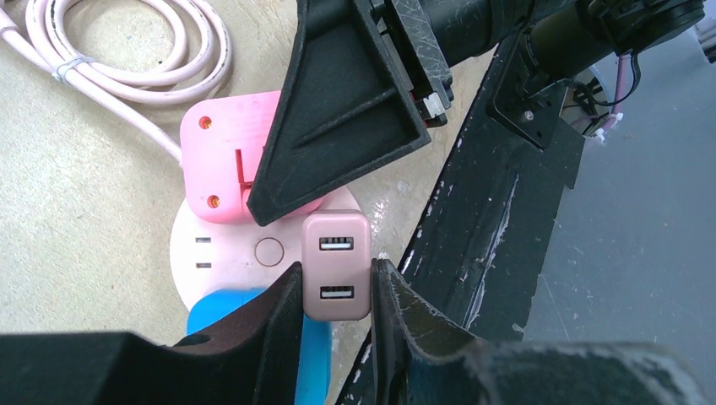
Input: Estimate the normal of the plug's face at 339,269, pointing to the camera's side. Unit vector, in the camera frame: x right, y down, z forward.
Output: (0.01, 0.04, -1.00)
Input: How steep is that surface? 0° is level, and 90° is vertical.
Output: 27 degrees
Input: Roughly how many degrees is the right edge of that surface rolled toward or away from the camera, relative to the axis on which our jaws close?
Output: 1 degree away
